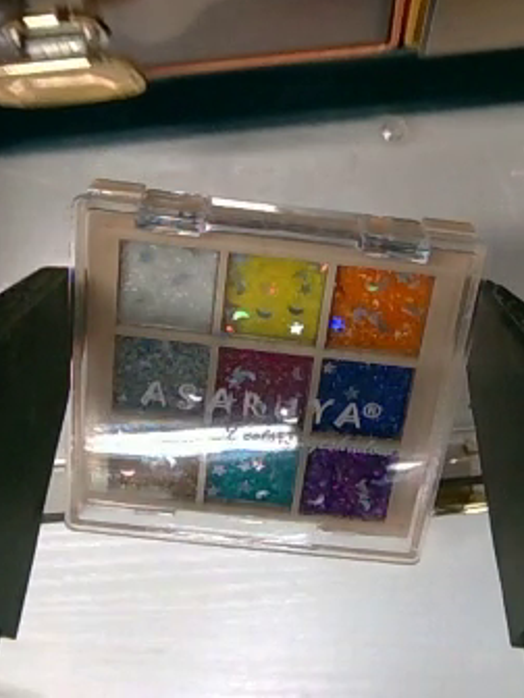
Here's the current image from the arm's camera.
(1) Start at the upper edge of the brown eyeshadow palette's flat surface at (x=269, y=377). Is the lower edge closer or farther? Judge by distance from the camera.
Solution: Farther
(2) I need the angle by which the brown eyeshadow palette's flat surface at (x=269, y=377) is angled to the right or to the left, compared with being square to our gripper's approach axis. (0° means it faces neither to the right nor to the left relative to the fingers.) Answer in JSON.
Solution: {"direction": "right", "degrees": 1}
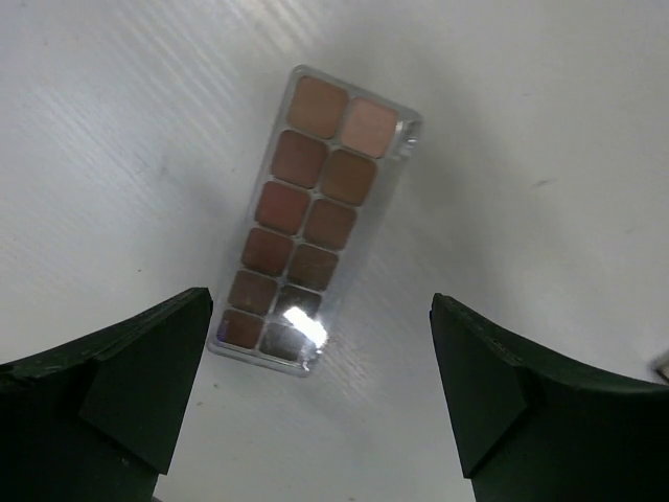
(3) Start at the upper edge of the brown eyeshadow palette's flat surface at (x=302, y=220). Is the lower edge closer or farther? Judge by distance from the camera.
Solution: Farther
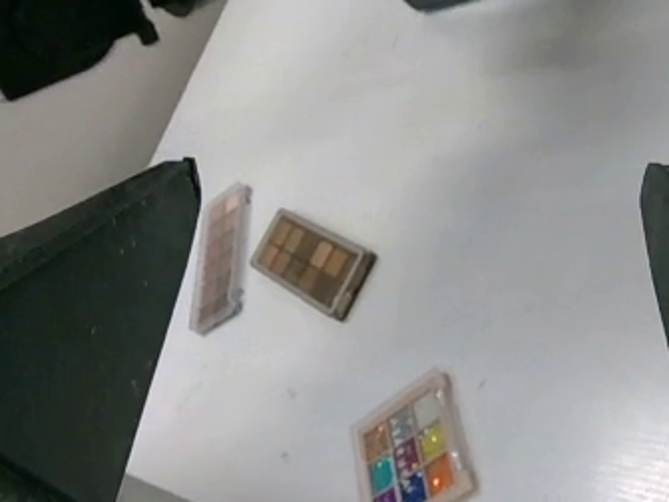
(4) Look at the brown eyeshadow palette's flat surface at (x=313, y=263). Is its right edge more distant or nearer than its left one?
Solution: Nearer
